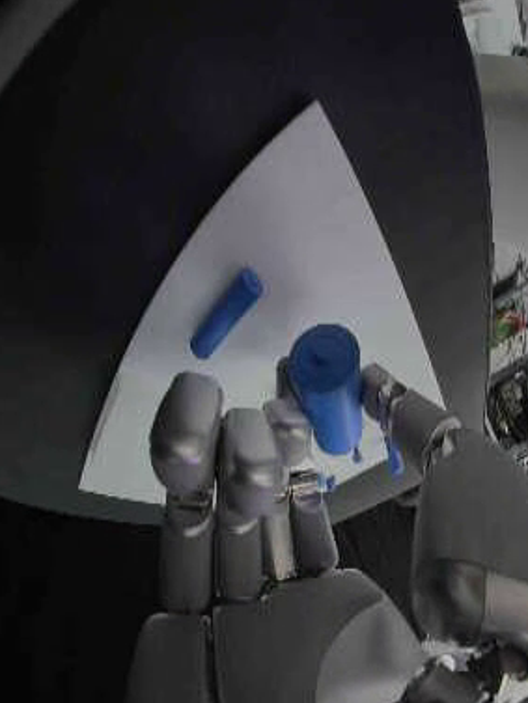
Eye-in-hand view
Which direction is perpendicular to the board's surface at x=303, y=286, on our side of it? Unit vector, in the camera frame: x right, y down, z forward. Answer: [0.08, 0.74, -0.67]
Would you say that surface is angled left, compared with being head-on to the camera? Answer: No.
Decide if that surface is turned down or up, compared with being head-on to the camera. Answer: Down.
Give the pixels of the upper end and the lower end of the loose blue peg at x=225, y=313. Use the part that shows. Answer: x=257, y=275 and x=194, y=354
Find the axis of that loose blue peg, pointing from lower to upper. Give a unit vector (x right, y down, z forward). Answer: [0.68, -0.54, -0.49]
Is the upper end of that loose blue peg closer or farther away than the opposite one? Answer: Closer.
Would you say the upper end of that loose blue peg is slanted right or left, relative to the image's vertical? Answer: Right.
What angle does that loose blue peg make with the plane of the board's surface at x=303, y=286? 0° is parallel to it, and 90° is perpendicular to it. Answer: 1 degree.
